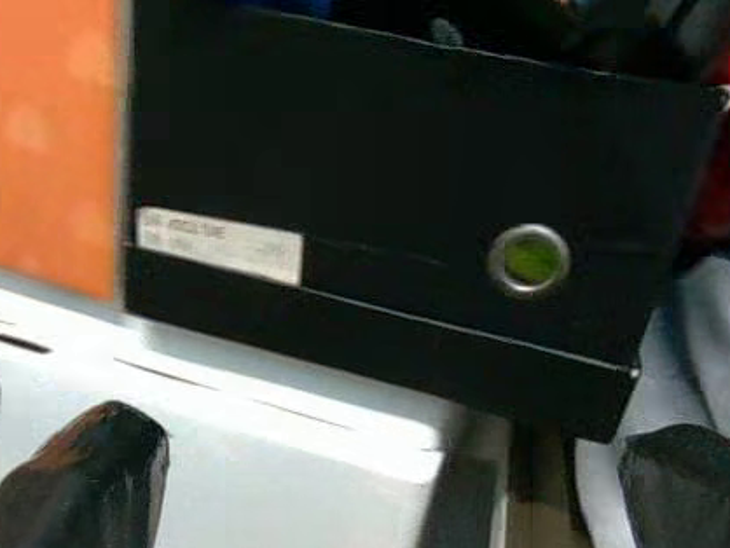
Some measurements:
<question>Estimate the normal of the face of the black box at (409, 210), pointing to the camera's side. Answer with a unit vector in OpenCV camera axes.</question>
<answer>[-0.29, 0.31, -0.91]</answer>
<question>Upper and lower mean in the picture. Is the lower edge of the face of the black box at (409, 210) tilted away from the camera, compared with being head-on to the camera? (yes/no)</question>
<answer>yes</answer>
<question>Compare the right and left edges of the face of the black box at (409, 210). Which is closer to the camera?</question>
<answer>right</answer>
